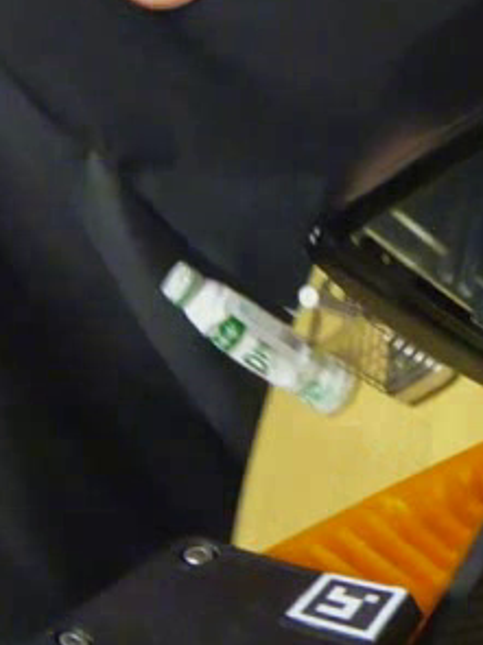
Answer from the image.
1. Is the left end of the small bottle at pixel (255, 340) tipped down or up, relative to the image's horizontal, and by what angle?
Up by 35 degrees.
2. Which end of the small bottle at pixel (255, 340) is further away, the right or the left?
The right end.
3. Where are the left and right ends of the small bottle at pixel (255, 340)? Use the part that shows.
(167, 273) and (349, 401)
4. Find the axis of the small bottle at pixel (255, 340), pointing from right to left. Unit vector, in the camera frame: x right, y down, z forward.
x=-0.76, y=-0.57, z=-0.30
